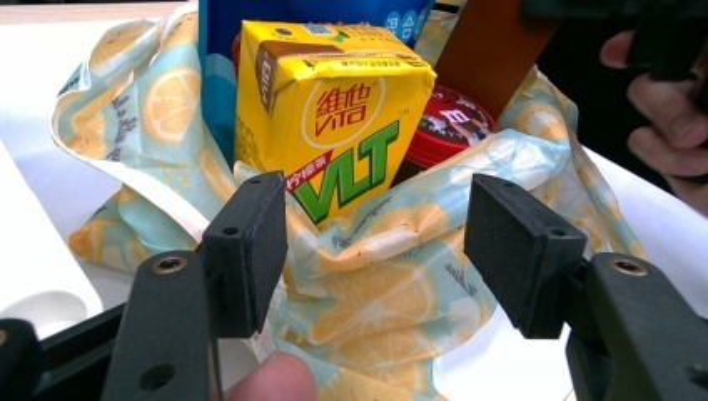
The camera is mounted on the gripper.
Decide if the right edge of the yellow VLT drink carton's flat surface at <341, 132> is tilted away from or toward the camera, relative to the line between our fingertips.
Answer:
Away.
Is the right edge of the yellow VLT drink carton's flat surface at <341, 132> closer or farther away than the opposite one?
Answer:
Farther away.
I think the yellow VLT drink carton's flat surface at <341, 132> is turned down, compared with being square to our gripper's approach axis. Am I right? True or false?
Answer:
True.
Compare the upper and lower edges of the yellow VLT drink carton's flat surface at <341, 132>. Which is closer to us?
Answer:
Upper.
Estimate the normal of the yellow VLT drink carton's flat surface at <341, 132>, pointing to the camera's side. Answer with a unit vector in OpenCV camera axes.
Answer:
(0.52, 0.65, -0.56)
